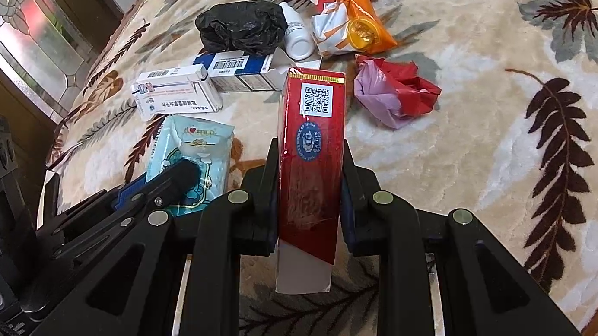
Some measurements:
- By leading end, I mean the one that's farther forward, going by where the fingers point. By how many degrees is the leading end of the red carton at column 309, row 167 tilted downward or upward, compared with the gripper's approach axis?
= 64 degrees up.
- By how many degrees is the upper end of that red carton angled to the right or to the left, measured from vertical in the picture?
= 2 degrees right.
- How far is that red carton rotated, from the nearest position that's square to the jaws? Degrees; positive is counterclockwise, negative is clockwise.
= -1
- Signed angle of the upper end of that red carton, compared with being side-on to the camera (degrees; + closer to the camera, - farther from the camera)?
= 10
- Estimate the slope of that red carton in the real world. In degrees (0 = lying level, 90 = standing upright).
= 29 degrees.
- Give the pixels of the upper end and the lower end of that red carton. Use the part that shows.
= column 312, row 67 and column 306, row 265
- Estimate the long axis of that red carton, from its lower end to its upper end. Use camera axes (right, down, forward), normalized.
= x=0.03, y=-0.99, z=-0.15
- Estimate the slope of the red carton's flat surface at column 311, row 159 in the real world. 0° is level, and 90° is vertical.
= 41 degrees.
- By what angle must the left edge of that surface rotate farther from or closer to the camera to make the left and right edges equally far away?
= Turn it 9 degrees farther from the camera.
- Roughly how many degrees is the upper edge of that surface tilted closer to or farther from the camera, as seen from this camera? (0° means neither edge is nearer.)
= 7 degrees closer.
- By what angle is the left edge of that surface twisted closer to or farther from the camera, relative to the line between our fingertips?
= 7 degrees closer.
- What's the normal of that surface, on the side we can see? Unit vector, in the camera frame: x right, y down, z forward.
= x=0.10, y=0.15, z=-0.98
